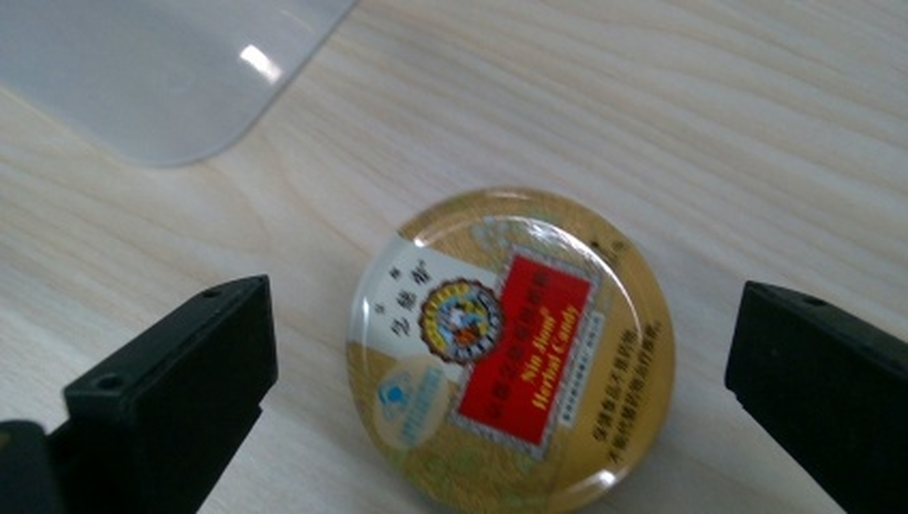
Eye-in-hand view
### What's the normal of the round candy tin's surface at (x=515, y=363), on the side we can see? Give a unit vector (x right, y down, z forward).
[0.02, -0.24, -0.97]

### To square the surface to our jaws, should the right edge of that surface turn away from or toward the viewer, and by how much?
Turn it 1 degree toward the viewer.

